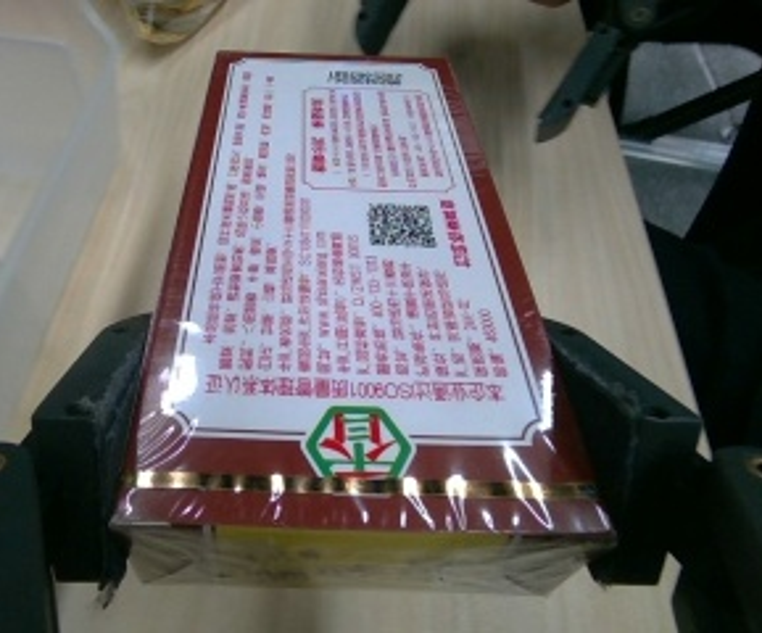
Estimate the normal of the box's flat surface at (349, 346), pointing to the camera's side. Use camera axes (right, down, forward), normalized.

[0.15, -0.63, -0.76]

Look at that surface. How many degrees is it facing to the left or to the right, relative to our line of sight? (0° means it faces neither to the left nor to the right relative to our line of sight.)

8 deg to the right

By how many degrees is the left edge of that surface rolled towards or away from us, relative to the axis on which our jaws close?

2 deg towards us

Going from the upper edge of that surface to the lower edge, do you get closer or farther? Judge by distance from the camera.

Closer

